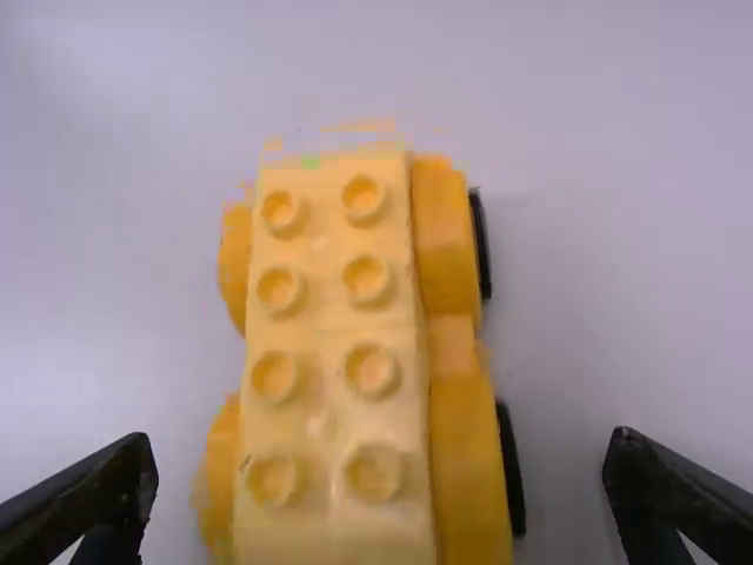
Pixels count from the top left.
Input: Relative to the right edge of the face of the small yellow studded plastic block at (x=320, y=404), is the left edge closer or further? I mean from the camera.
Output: Further.
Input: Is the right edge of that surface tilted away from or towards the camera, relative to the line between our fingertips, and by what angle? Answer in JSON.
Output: {"direction": "towards", "degrees": 9}
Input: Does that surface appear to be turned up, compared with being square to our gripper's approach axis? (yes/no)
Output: Yes.
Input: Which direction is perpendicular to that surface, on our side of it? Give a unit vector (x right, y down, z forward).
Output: (-0.18, -0.30, -0.94)
